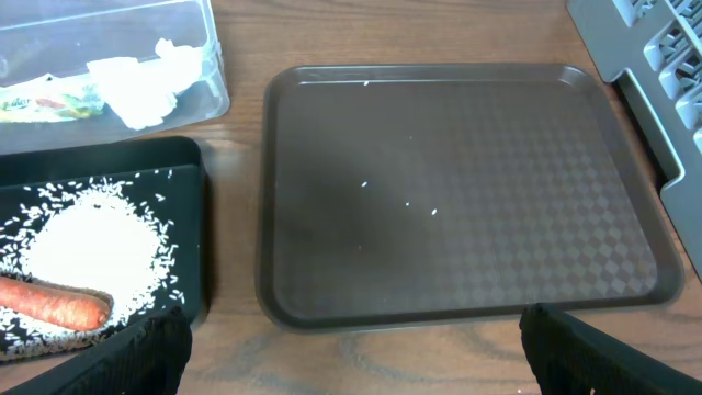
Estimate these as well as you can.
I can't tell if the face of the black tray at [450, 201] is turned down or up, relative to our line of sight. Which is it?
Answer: Up
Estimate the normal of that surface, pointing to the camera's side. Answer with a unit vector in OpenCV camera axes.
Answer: (0.04, -0.41, -0.91)
